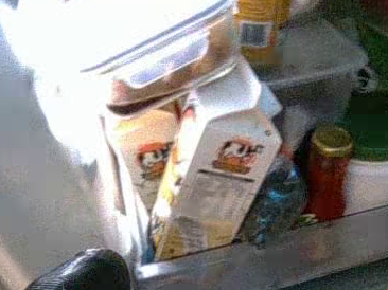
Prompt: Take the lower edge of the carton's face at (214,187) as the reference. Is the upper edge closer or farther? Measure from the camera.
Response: Closer

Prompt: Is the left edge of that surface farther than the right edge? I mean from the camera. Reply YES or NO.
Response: NO

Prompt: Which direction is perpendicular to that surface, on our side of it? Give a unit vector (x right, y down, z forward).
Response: [0.10, 0.54, -0.84]

